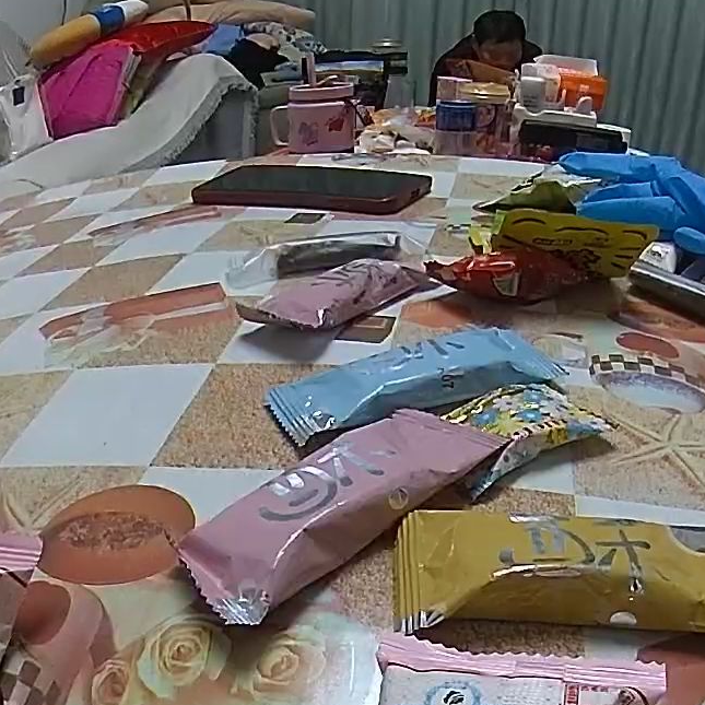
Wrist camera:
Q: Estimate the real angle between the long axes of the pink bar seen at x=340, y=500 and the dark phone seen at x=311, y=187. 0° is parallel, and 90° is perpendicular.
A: 67°.
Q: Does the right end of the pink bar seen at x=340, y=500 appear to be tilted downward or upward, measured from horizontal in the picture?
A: Up.
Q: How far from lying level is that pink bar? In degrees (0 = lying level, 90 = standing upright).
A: 1°.
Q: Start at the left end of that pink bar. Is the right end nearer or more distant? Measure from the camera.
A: More distant.
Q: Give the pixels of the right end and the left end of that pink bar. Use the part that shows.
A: x=486, y=413 and x=199, y=593
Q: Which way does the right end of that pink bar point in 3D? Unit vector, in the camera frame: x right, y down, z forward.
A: [0.75, -0.33, 0.58]
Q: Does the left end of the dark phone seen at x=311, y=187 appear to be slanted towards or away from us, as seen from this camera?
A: Away.
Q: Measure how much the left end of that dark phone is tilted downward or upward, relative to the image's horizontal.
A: 2° up.
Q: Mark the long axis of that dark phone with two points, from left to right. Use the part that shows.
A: x=192, y=187 and x=430, y=197
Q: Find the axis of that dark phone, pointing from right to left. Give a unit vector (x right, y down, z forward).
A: [-0.91, -0.17, 0.39]
